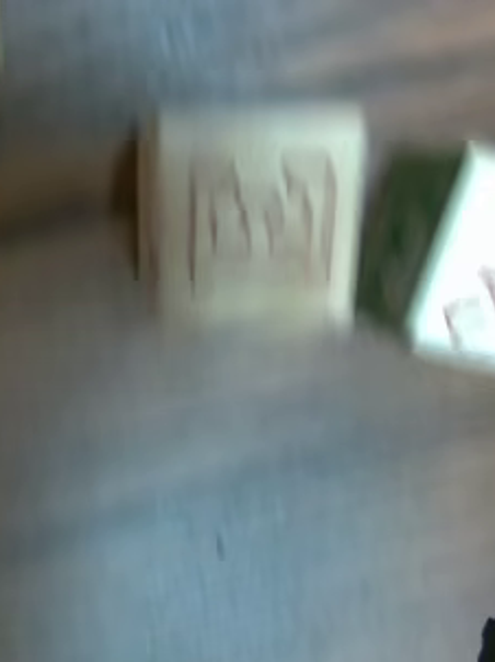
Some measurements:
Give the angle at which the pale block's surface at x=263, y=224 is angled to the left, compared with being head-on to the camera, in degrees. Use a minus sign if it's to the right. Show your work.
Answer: Normal (right, down, forward): [0.20, 0.22, -0.95]
Result: -13
